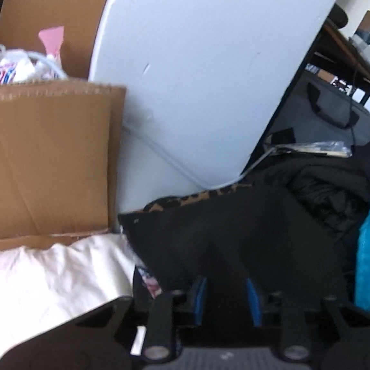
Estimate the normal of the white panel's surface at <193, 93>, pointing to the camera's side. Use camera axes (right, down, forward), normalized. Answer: (0.23, 0.66, -0.72)
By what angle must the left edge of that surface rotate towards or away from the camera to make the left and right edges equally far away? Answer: Turn it away from the camera by 14 deg.
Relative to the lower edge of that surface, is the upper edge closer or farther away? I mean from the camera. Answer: Closer.
